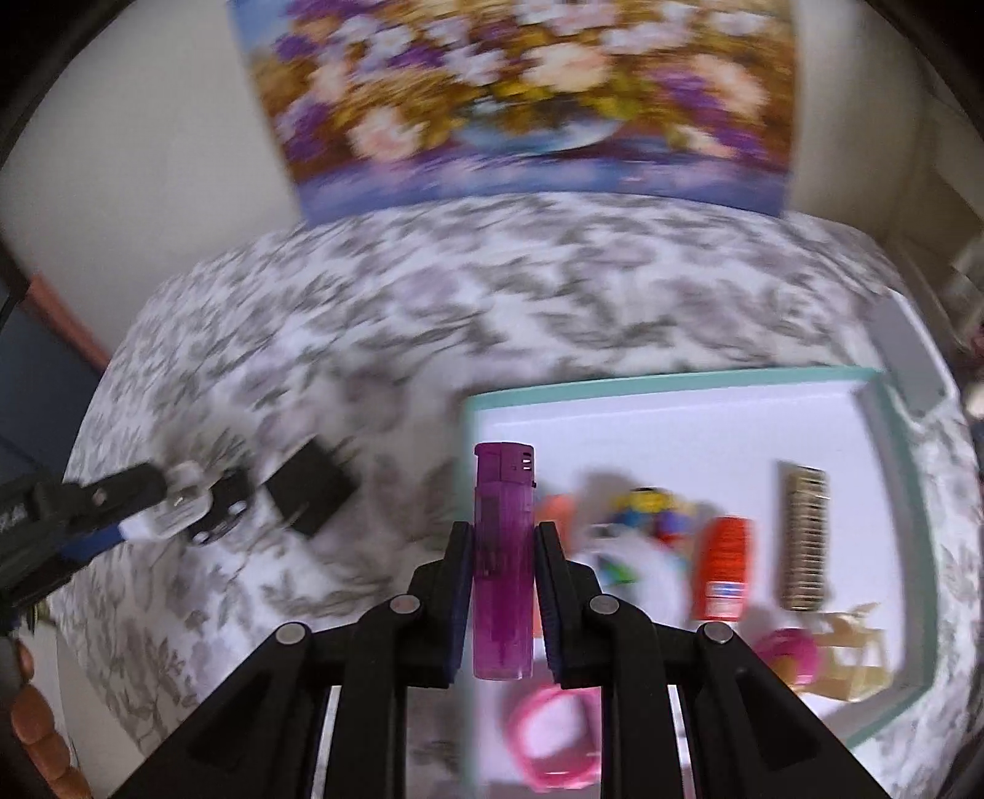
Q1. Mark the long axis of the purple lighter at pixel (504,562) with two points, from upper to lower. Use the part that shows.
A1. (506,442) and (501,680)

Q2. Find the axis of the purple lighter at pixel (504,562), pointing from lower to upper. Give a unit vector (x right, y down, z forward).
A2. x=0.03, y=-0.94, z=0.34

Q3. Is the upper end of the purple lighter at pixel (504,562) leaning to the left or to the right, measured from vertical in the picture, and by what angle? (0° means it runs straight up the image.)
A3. to the right by 1 degree

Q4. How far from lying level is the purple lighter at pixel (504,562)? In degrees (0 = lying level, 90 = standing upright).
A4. 11 degrees

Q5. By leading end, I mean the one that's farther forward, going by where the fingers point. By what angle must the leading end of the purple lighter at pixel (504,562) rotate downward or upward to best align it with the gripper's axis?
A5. turn it downward by 60 degrees

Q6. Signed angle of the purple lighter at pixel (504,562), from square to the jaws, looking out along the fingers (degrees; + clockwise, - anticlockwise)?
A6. 1

